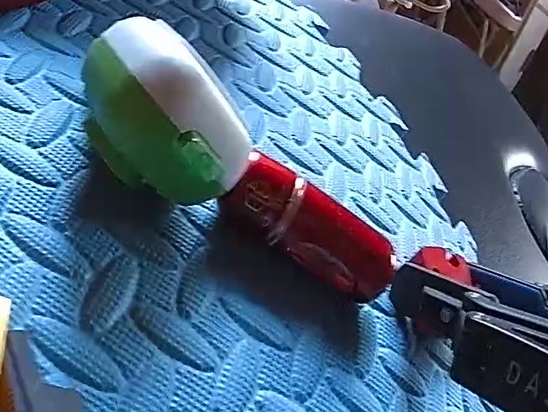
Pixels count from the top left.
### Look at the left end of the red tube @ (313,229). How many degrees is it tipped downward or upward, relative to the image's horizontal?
up by 38°

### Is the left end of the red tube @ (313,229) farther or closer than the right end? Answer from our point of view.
closer

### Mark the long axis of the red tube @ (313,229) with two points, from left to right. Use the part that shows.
(236,172) and (385,289)

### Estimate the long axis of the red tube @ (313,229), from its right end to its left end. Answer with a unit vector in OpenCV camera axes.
(-0.81, -0.54, -0.23)

